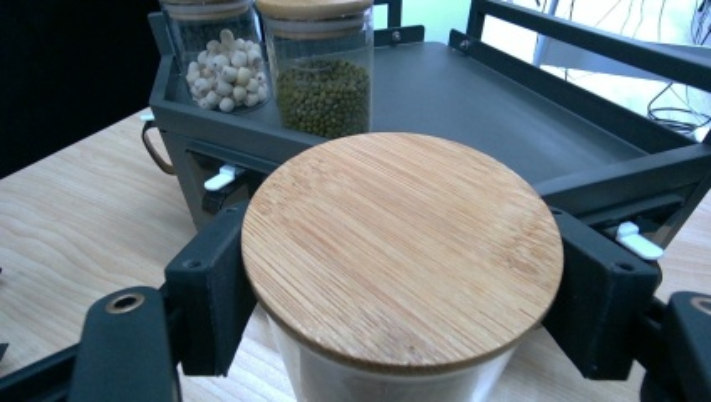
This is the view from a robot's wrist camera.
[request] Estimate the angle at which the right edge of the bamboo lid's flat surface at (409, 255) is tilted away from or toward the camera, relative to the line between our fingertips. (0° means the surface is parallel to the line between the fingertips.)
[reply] Toward by 1 degree
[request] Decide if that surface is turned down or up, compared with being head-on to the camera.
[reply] Up
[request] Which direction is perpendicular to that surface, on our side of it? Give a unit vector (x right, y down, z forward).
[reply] (-0.02, -0.73, -0.69)
